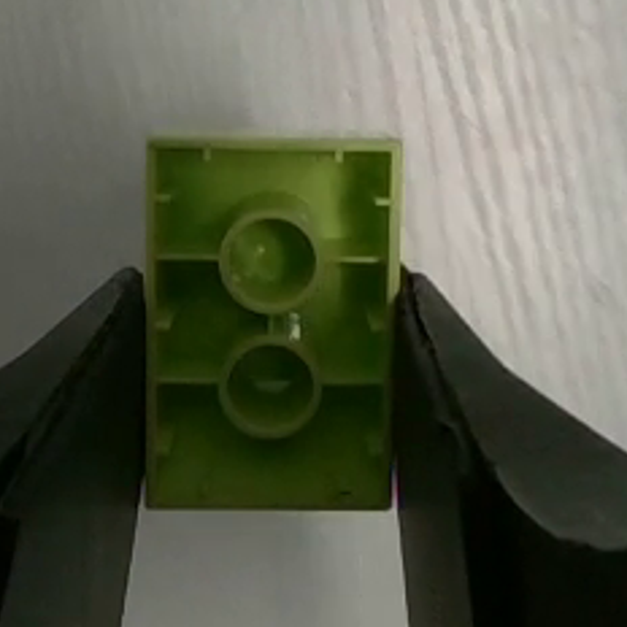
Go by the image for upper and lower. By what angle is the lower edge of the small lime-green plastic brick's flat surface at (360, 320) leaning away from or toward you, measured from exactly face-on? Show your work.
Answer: Normal (right, down, forward): (0.03, 0.07, -1.00)
Result: away by 4°
